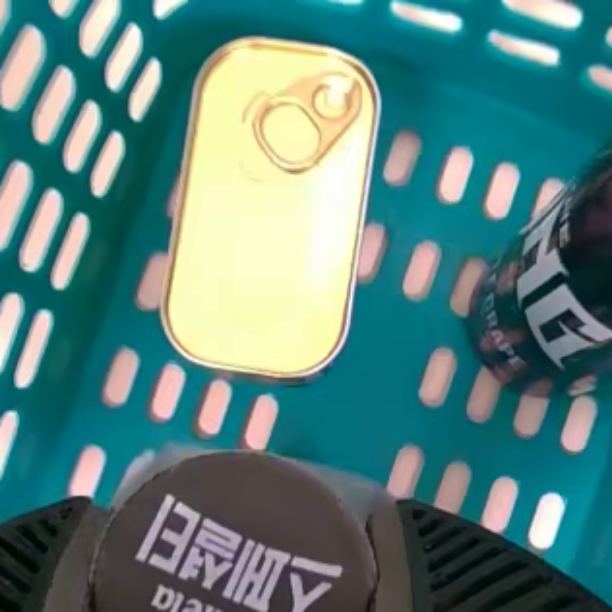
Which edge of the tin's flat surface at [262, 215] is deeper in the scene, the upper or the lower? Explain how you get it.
Normal (right, down, forward): x=0.04, y=-0.23, z=-0.97
Result: Upper.

